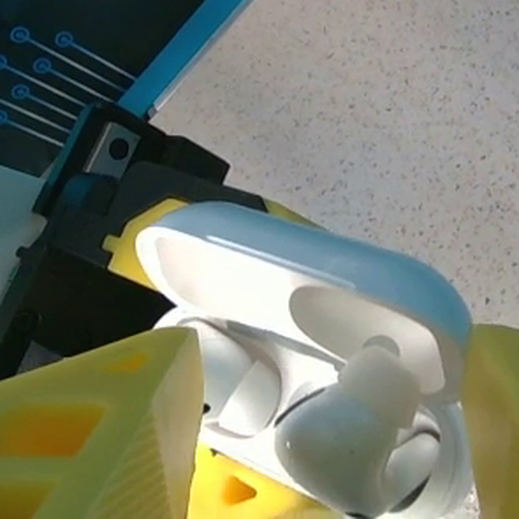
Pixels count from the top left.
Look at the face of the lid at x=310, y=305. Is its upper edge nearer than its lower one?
yes

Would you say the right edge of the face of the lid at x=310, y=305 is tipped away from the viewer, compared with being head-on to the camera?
no

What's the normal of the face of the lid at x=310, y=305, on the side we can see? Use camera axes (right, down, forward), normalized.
x=-0.51, y=0.60, z=-0.62

